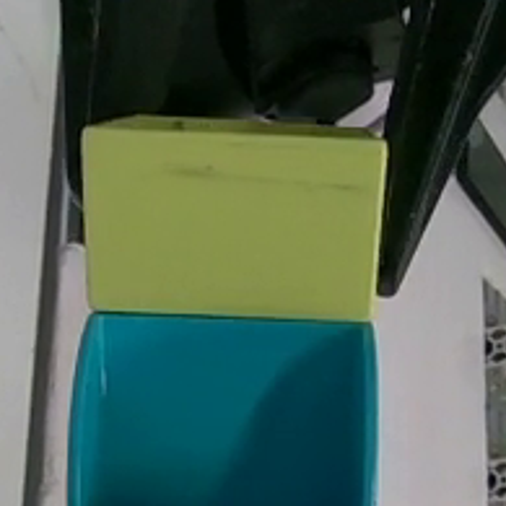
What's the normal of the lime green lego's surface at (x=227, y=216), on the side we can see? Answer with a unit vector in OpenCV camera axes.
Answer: x=-0.03, y=0.17, z=-0.99
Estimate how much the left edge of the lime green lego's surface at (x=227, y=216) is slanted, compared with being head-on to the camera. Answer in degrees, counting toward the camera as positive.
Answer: -3
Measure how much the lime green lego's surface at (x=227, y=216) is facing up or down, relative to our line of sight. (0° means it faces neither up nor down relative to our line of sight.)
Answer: 8° down.
